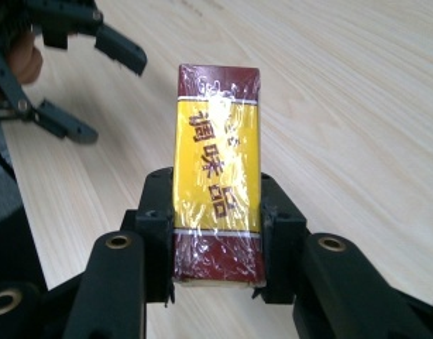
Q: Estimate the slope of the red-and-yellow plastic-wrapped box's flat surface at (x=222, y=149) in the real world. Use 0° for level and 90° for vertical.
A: 20 degrees
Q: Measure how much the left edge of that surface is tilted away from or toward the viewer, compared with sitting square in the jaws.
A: away from the viewer by 2 degrees
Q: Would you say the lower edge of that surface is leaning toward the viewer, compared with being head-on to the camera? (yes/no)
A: yes
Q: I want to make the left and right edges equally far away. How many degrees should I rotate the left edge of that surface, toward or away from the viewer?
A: turn it away from the viewer by 7 degrees
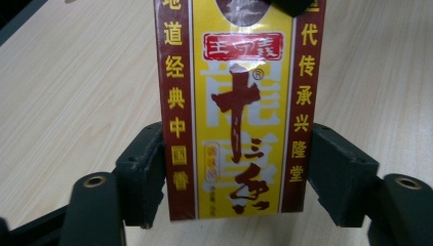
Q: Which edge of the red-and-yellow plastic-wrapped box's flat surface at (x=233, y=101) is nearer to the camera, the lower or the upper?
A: the upper edge
